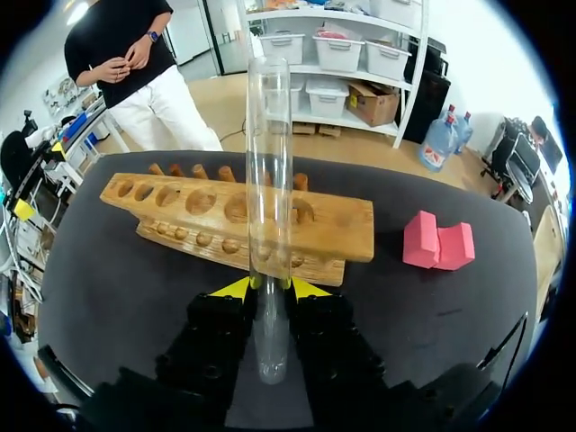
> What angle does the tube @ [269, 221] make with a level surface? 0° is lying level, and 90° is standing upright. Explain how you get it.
Ends: lower [272, 383]; upper [270, 57]
Axis, upper to lower (right, down, forward): (0.00, 1.00, 0.05)
Up: (-0.03, -0.49, -0.87)
Result: 32 degrees
